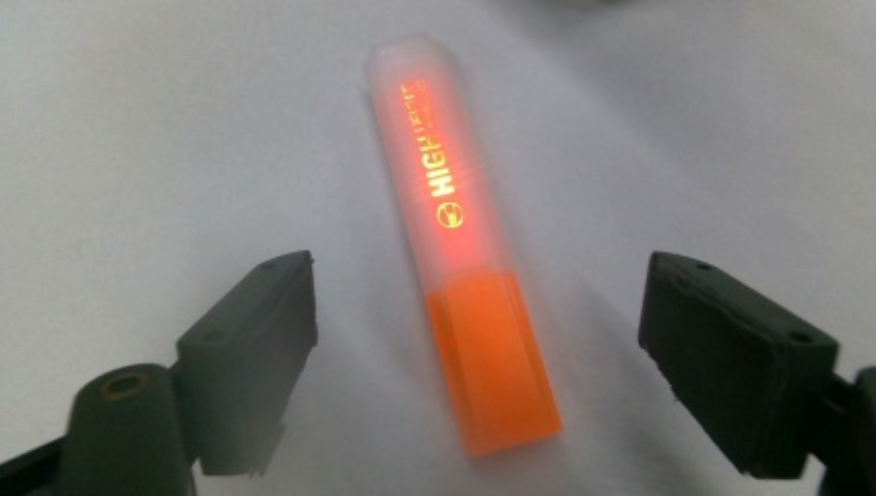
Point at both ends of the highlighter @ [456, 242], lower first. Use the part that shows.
[511, 446] and [401, 39]
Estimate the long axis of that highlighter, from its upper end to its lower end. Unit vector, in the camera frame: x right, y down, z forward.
[0.23, 0.92, -0.32]
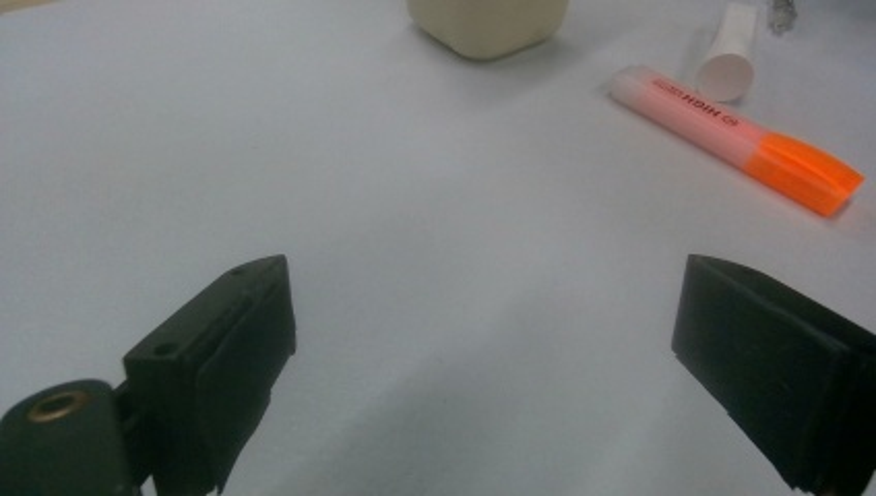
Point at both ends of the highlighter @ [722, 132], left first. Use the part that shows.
[616, 75] and [848, 199]
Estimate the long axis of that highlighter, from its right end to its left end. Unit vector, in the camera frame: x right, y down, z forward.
[-0.63, -0.62, 0.48]
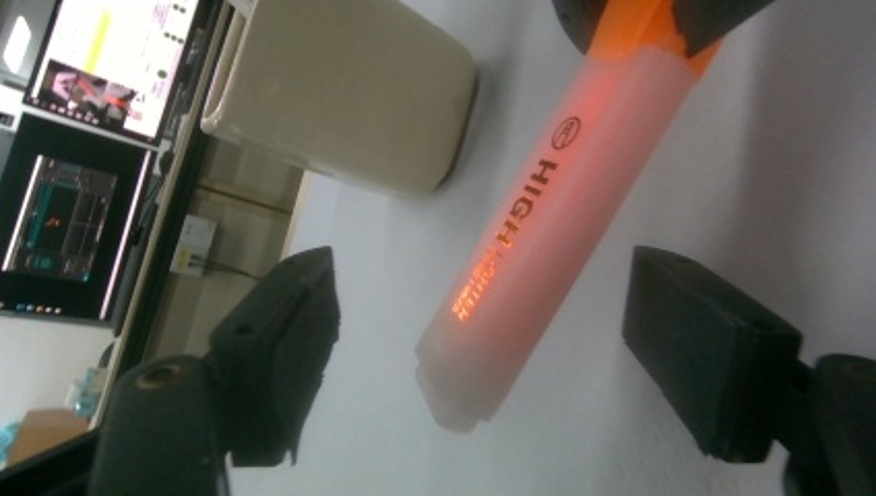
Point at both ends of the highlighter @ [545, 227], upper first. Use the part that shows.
[672, 2] and [434, 420]
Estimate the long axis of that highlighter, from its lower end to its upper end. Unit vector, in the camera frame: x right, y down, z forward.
[0.48, -0.87, -0.08]
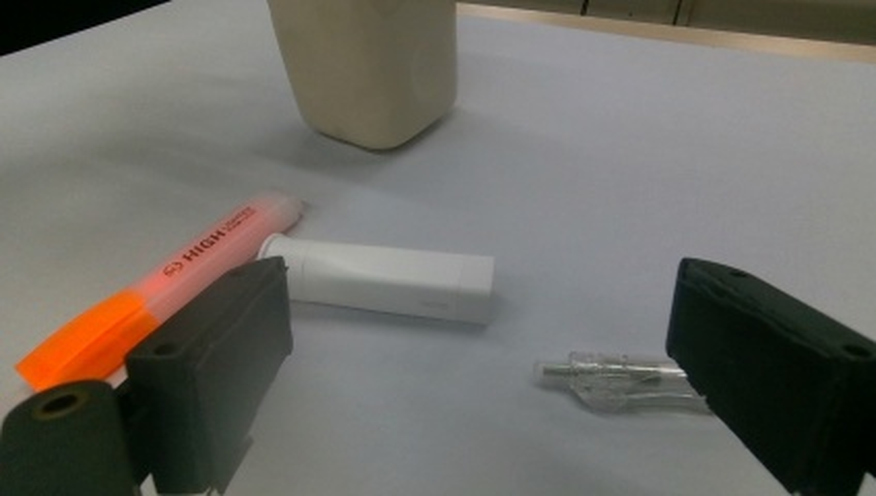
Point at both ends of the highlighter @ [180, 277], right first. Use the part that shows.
[293, 193] and [32, 386]
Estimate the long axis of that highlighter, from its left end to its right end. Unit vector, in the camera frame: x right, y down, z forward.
[0.54, -0.61, 0.59]
